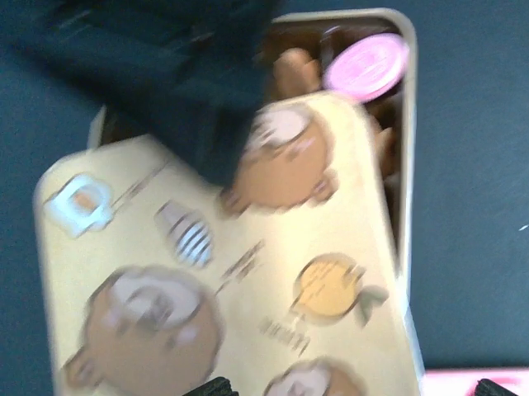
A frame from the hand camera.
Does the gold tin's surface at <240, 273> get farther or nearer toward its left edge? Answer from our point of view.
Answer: Farther
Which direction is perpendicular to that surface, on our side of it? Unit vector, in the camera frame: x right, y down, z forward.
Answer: (-0.44, -0.17, -0.88)
